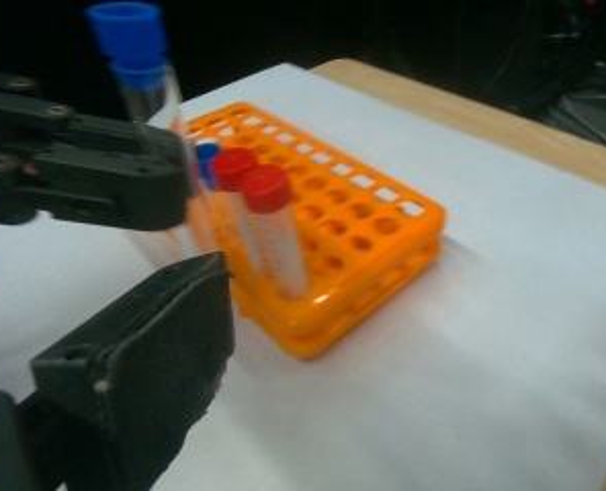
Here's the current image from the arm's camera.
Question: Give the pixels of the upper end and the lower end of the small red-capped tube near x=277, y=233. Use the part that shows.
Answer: x=260, y=166 and x=294, y=299

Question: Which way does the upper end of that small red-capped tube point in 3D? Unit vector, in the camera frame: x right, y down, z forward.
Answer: (-0.14, -0.68, -0.72)

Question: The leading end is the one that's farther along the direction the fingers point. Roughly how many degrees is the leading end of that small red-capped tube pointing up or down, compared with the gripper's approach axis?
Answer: 61 degrees down

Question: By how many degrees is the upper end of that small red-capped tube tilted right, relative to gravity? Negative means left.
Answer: 2

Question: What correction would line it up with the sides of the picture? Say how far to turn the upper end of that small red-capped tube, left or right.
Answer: turn it 15 degrees right

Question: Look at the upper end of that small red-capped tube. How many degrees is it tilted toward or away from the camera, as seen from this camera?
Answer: 45 degrees toward the camera

